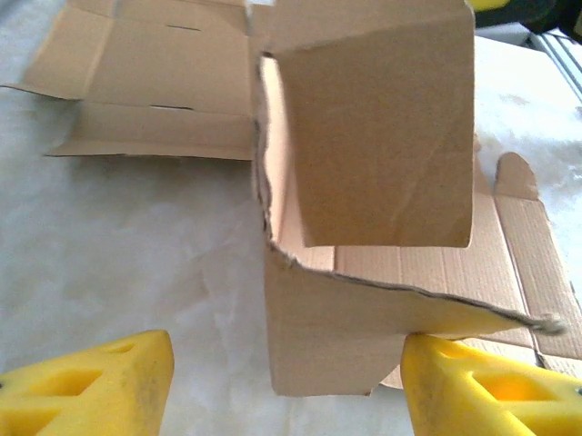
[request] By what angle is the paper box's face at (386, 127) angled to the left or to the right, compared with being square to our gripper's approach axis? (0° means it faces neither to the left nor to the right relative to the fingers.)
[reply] to the left by 16°
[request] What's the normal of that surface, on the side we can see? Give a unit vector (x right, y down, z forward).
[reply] [-0.26, 0.34, -0.90]
